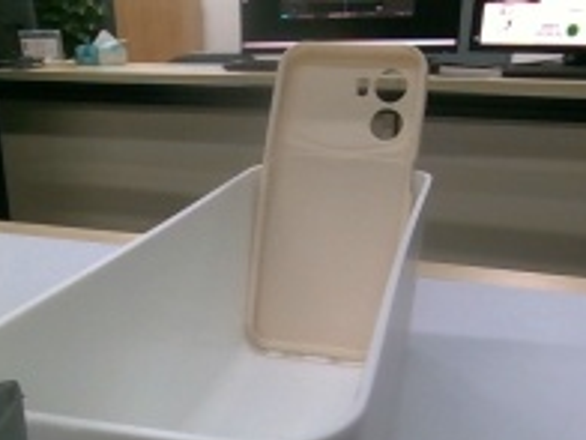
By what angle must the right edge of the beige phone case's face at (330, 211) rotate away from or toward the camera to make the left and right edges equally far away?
turn it away from the camera by 5°
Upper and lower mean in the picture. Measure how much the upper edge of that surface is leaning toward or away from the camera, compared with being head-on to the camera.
away from the camera by 13°
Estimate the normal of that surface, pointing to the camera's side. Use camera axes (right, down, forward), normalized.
x=-0.15, y=-0.20, z=-0.97
